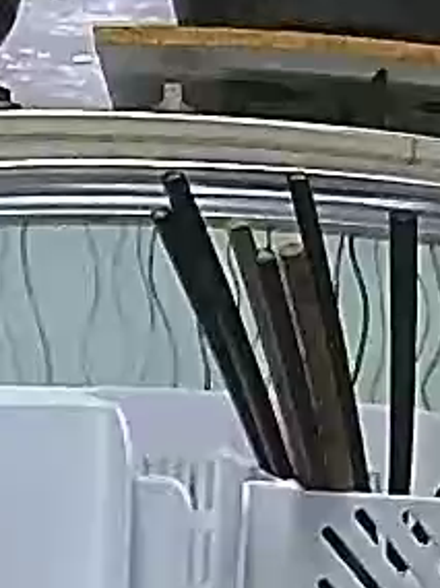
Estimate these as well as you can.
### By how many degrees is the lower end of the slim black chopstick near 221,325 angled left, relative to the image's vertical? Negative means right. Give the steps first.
Ends: lower 277,478; upper 160,174
Result: -21

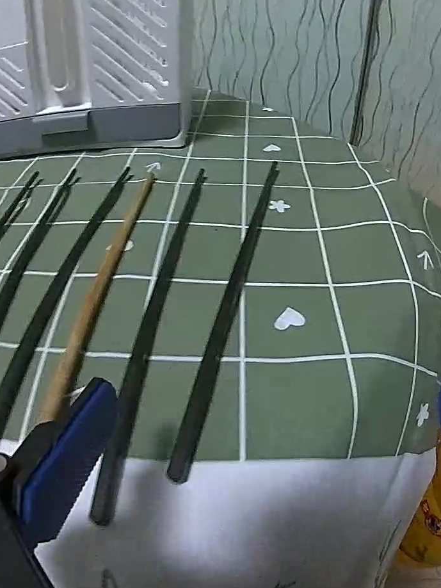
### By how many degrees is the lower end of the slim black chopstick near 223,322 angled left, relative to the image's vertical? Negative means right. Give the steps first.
Ends: lower 175,482; upper 276,162
Result: 18

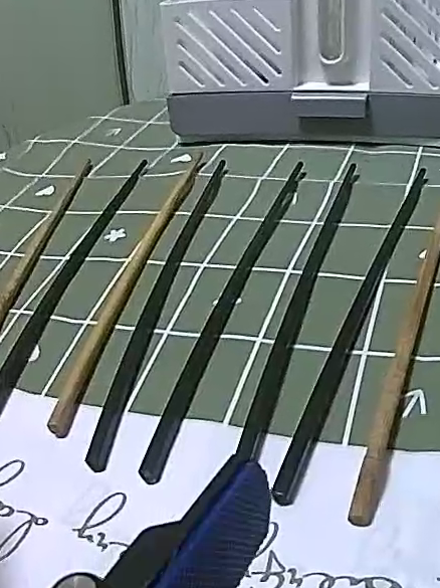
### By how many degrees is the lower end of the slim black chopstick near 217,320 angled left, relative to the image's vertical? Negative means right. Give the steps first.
Ends: lower 145,481; upper 302,165
Result: 26

